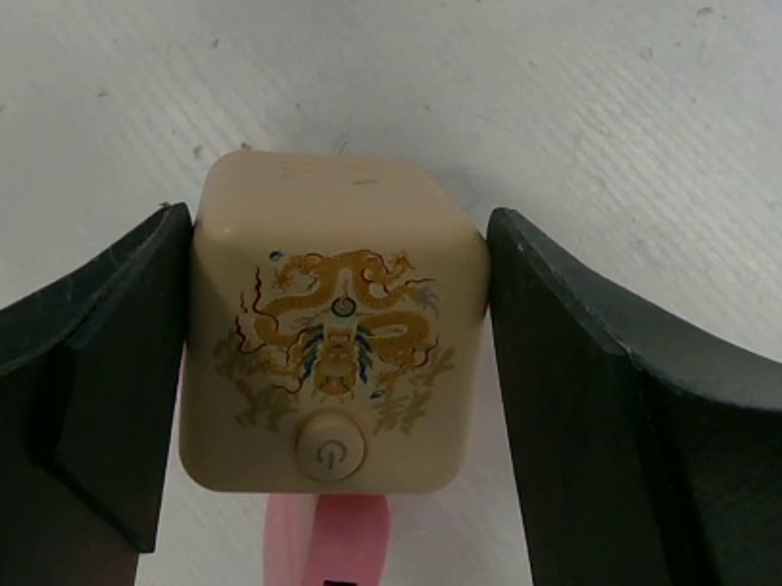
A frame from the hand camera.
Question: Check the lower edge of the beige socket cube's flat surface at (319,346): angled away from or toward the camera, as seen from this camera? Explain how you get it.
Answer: Normal (right, down, forward): x=0.14, y=0.45, z=-0.88
Result: away

